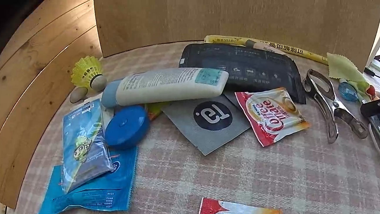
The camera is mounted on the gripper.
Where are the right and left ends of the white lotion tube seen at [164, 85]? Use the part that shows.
[228, 82] and [101, 99]

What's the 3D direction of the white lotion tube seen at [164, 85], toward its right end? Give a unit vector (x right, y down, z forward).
(0.94, 0.00, -0.35)

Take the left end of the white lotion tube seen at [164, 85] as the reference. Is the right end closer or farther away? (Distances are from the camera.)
closer

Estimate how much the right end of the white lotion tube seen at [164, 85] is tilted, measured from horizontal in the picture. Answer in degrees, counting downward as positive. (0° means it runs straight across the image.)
-7

